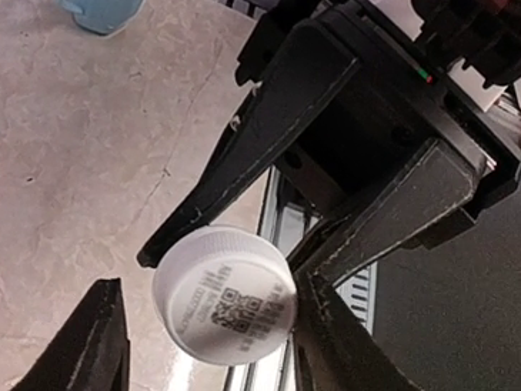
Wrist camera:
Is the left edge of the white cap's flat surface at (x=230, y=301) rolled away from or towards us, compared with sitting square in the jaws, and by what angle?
0°
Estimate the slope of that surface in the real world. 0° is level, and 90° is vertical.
39°
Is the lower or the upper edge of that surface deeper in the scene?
the lower edge
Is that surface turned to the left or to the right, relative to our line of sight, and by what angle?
2° to the right
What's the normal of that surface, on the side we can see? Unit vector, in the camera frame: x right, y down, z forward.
(0.10, 0.15, -0.98)
